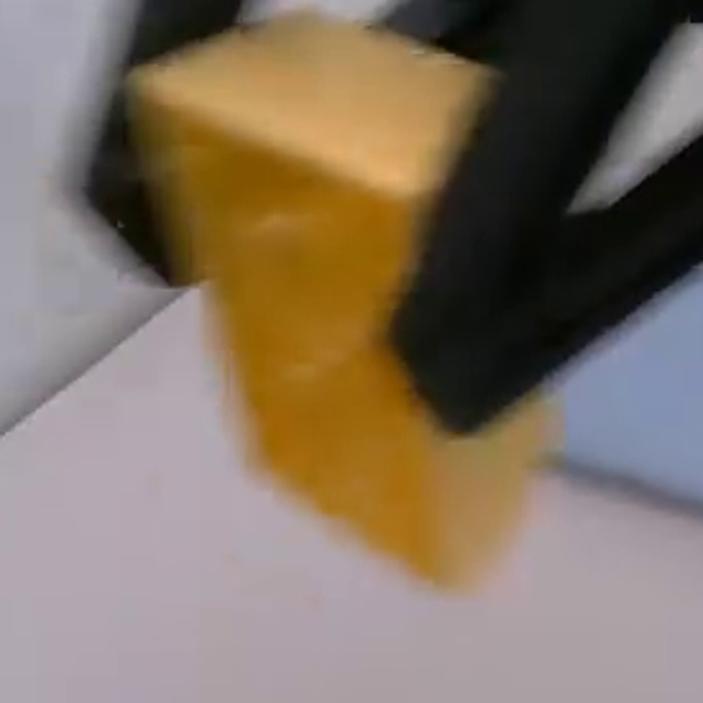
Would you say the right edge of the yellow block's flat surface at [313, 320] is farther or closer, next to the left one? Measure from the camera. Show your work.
Normal (right, down, forward): x=-0.63, y=0.48, z=-0.61
Result: Closer

